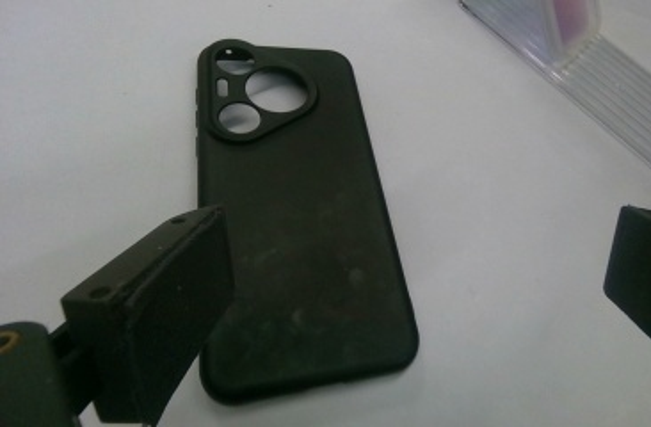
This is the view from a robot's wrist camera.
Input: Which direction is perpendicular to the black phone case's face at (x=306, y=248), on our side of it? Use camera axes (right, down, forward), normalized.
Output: x=0.13, y=-0.46, z=-0.88
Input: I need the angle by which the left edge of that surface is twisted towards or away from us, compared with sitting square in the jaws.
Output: 14° towards
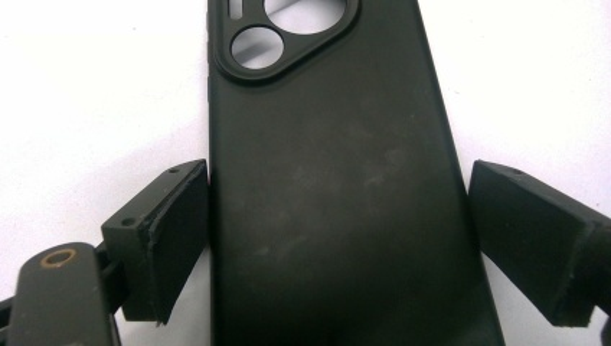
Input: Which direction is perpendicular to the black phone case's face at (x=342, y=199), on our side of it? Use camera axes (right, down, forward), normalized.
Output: x=-0.02, y=-0.23, z=-0.97
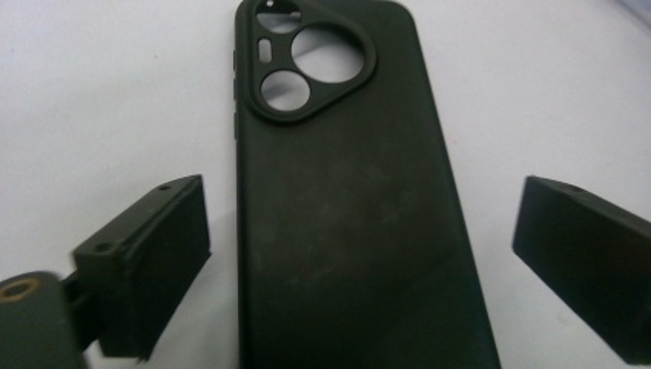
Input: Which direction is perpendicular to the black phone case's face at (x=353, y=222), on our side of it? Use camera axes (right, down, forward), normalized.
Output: x=0.13, y=-0.34, z=-0.93
